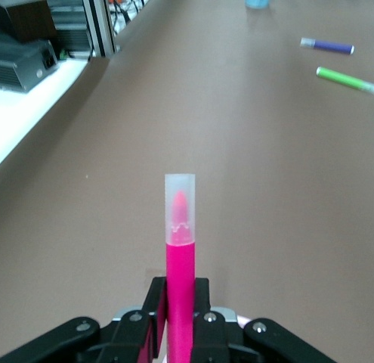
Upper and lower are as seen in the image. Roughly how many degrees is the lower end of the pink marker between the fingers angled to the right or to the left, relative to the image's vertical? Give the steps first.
Ends: lower (182,362); upper (178,174)
Result: 1° to the right.

